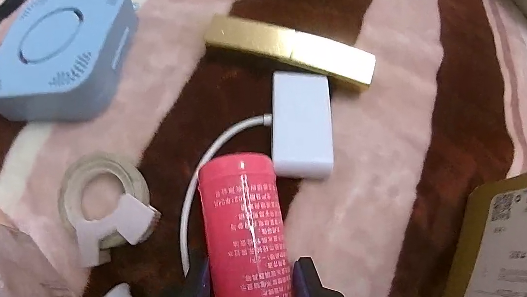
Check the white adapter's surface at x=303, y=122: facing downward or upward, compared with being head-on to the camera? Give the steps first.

Normal (right, down, forward): [0.07, -0.40, -0.91]
Result: up

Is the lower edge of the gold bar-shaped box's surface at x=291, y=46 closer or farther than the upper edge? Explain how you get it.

Normal (right, down, forward): [0.04, -0.11, -0.99]
Result: closer

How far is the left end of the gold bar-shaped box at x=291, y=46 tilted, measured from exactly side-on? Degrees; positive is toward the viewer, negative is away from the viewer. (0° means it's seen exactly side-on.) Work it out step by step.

Ends: left x=207, y=25; right x=373, y=76
Axis, right to left (right, down, forward): [-0.95, -0.30, -0.01]
Result: 0

